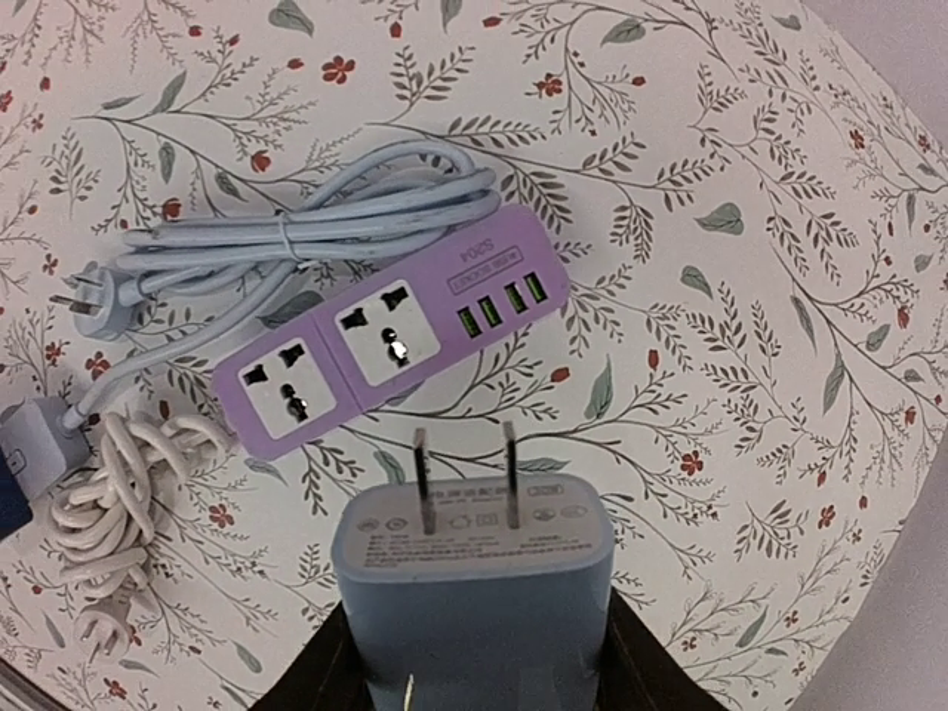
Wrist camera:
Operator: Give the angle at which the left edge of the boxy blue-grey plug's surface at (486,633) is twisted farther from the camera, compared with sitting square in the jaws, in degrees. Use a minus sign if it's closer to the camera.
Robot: 0
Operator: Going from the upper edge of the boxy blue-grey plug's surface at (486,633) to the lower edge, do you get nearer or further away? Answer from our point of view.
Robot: further away
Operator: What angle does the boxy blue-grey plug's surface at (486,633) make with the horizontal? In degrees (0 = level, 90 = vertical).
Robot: 12°
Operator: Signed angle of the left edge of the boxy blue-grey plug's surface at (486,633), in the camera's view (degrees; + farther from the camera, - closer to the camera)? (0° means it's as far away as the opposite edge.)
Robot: -2
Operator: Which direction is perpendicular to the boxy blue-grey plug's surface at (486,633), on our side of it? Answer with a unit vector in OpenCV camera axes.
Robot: [0.00, 0.27, -0.96]
